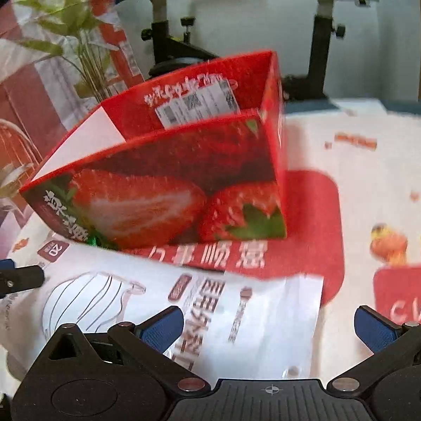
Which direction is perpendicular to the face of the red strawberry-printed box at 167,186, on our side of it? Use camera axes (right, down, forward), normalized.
[-0.19, 0.72, -0.67]
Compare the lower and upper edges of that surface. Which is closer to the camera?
the upper edge
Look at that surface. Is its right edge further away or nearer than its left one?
nearer
